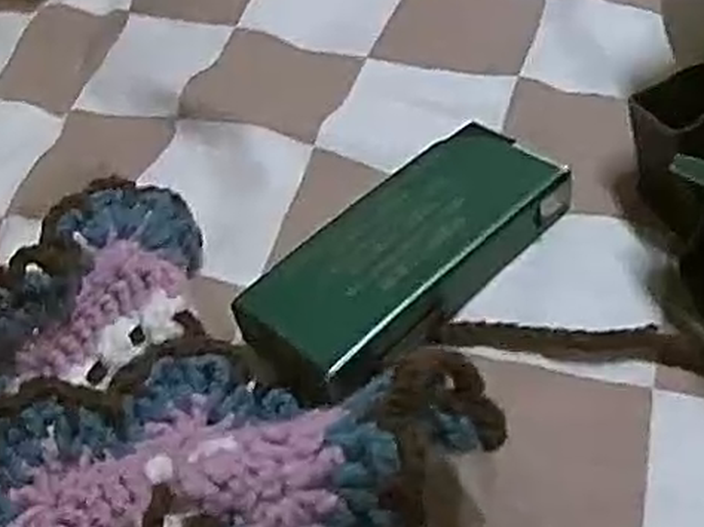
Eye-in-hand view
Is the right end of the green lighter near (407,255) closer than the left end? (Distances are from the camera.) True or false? false
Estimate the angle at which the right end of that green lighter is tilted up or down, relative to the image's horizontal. up by 38°
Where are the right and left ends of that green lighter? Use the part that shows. (552,145) and (267,370)
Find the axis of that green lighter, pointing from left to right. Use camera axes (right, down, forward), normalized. x=0.73, y=-0.55, z=0.40
